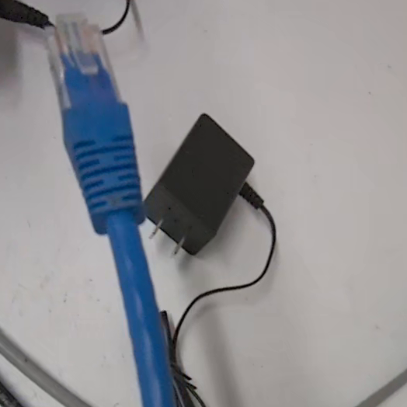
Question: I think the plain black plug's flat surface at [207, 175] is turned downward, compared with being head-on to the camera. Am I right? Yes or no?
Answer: no

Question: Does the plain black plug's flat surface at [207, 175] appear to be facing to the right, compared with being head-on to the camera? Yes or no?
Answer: yes

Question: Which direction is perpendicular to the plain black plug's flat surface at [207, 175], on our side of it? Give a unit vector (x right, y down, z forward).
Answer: [0.47, -0.47, -0.75]

